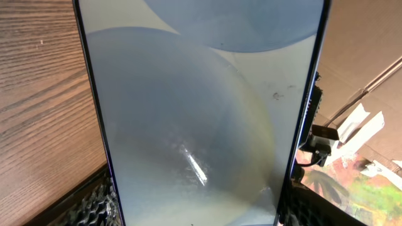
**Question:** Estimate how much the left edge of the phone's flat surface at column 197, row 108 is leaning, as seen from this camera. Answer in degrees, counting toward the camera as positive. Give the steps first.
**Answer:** Normal (right, down, forward): [-0.03, 0.40, -0.91]
Result: -3

